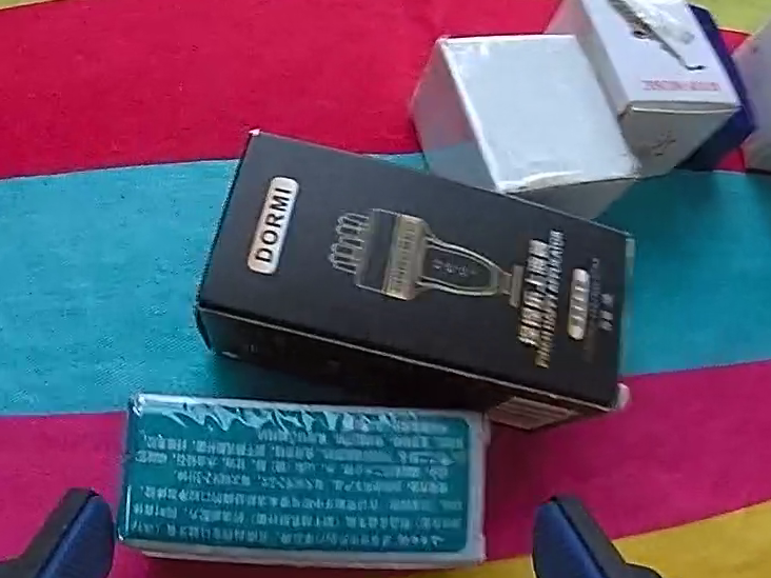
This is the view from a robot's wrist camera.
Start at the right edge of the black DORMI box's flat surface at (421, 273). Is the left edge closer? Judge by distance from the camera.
yes
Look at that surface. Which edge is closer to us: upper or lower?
the lower edge
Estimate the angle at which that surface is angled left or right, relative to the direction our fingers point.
5° right
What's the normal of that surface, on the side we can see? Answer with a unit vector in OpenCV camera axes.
x=0.18, y=-0.31, z=-0.93
